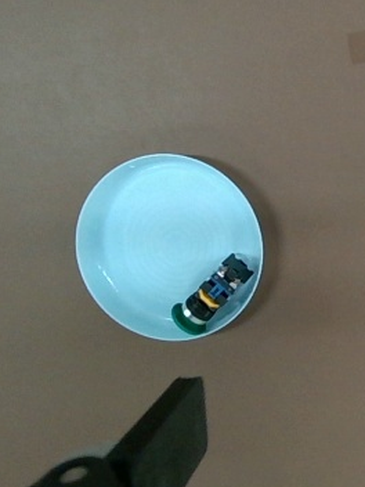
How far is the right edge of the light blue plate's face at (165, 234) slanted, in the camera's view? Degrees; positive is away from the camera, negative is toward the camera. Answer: -27
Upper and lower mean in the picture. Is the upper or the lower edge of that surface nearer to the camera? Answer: The upper edge.
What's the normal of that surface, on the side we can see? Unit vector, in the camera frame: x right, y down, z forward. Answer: (-0.41, 0.22, -0.89)
